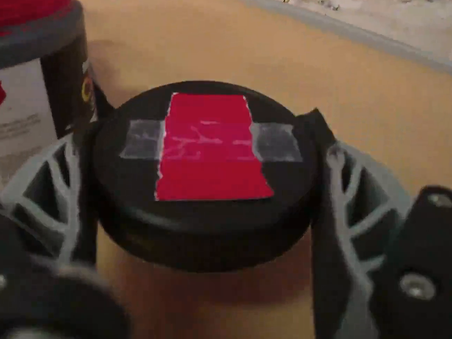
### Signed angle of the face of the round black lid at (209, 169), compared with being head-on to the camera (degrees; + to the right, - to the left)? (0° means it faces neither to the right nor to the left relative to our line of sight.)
3

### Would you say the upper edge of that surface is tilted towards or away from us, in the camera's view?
away from us

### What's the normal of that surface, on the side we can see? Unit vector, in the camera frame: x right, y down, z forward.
[0.07, -0.66, -0.75]

